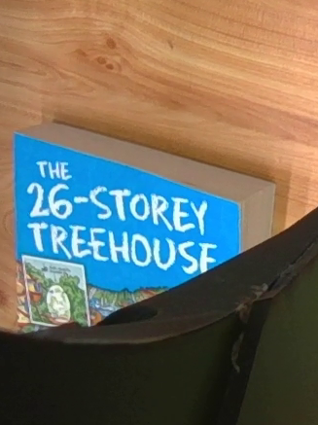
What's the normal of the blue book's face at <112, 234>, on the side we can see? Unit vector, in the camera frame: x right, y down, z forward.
(-0.65, 0.32, -0.69)
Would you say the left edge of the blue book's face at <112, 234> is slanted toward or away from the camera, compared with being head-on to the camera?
Away
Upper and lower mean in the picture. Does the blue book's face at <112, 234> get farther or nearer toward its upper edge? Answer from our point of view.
Nearer
